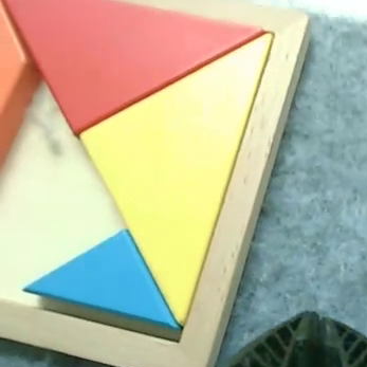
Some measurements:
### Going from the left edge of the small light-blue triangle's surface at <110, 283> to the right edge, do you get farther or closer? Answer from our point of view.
Closer

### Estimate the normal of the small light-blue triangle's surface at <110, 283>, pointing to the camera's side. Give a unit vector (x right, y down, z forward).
(-0.31, -0.30, -0.90)

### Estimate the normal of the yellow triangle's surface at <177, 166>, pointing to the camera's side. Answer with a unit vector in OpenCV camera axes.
(-0.31, -0.31, -0.90)

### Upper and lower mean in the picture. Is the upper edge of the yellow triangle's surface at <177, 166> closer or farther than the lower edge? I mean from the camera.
Farther

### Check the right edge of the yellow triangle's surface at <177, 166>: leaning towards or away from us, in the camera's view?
Towards

